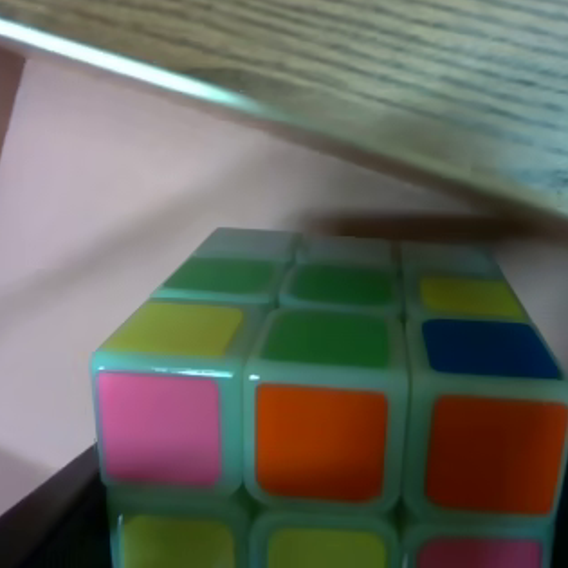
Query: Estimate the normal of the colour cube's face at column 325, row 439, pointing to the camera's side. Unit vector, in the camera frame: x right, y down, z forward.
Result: (-0.15, 0.33, -0.93)
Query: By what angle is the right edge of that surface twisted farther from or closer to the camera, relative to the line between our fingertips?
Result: 5 degrees closer to the camera.
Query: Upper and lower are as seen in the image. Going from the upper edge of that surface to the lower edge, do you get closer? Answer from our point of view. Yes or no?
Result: No.
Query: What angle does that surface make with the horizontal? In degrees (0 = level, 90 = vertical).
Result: 14 degrees.
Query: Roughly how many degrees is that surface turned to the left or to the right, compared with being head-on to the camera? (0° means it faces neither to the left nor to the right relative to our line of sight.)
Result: 6 degrees to the left.
